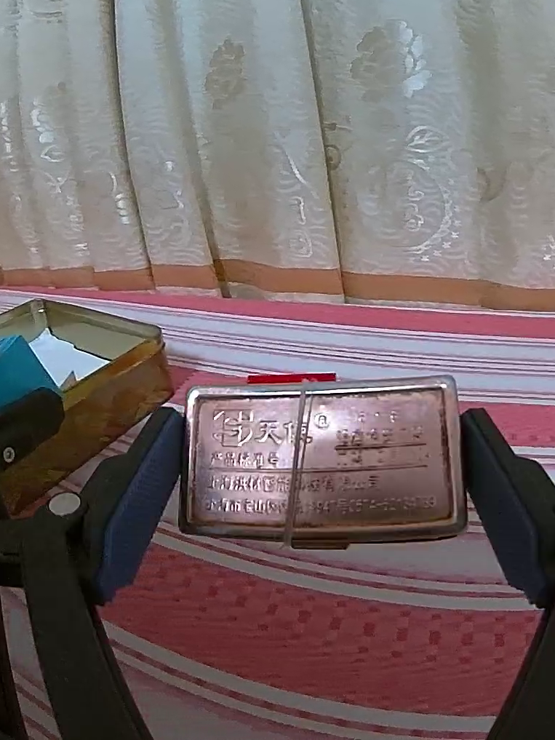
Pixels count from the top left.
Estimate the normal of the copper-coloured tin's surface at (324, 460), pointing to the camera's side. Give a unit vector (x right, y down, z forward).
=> (-0.22, -0.43, -0.88)
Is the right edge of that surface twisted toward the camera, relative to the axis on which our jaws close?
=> Yes
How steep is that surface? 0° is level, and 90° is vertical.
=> 35 deg
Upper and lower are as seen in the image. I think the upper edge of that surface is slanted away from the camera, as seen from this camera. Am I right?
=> Yes
